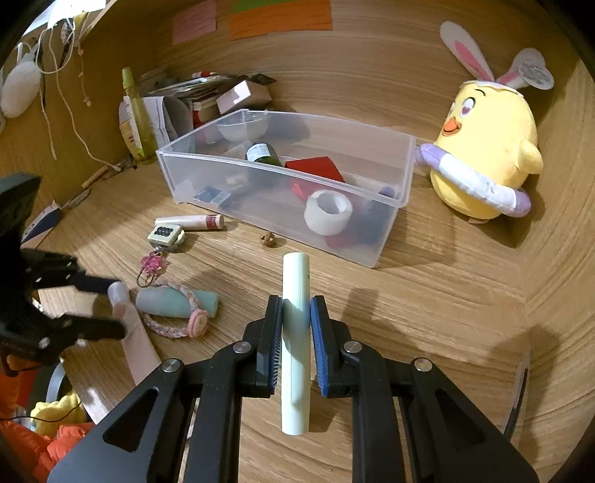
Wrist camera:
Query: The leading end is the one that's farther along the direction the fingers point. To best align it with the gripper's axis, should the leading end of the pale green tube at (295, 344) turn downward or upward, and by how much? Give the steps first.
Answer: Ends: upper (295, 252); lower (295, 435)
Axis, lower to upper (right, down, forward): [-0.01, -0.93, 0.37]
Fingers: [-0.02, -0.24, 0.97]
Result: Turn it down by 55°
